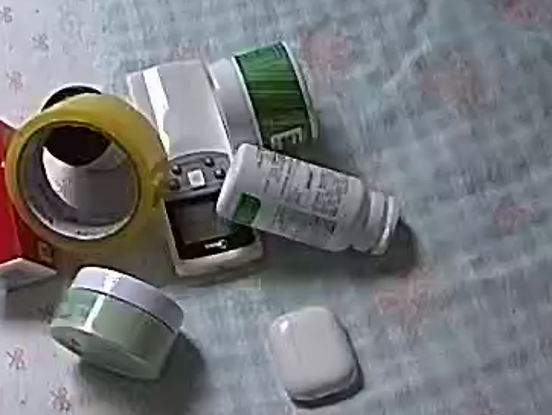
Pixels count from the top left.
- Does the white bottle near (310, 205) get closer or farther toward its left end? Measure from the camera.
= closer
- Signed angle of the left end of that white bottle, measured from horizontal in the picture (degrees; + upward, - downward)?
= 16
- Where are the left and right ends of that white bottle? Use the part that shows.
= (224, 179) and (396, 228)
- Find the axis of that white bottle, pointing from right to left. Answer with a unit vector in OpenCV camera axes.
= (-0.94, -0.30, -0.16)
